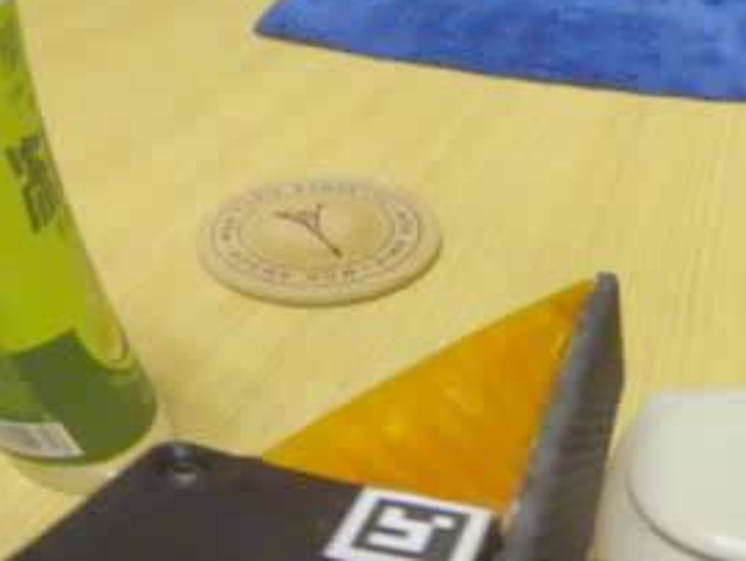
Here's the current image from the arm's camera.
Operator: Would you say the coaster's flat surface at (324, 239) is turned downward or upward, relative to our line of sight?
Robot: Up
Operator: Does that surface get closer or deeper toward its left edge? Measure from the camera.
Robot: Deeper
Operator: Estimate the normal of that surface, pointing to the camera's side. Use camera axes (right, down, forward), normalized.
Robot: (-0.11, -0.80, -0.59)
